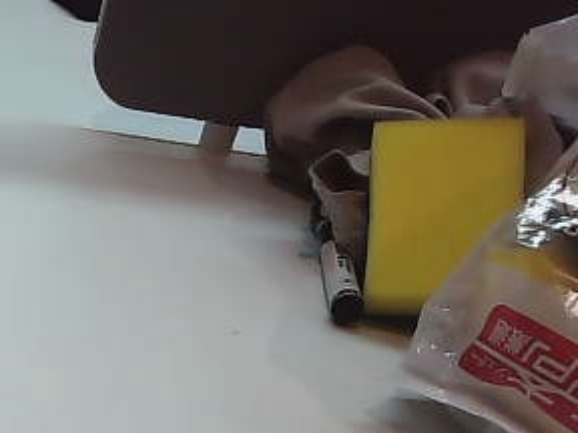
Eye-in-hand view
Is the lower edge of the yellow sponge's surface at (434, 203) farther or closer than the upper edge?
Closer

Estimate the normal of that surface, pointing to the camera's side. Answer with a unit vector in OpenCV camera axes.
[0.03, -0.48, -0.88]

